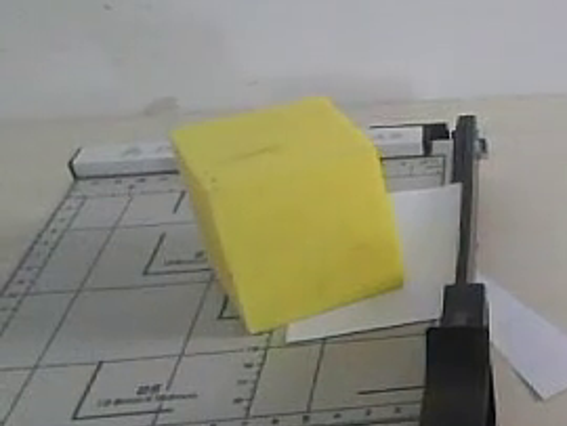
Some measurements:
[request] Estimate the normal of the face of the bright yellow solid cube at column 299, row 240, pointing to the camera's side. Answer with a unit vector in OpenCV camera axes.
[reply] x=0.27, y=0.38, z=-0.88
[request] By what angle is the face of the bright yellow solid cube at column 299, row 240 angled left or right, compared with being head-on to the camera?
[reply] 18° right
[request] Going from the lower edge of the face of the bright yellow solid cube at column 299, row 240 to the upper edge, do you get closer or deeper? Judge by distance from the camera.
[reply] closer
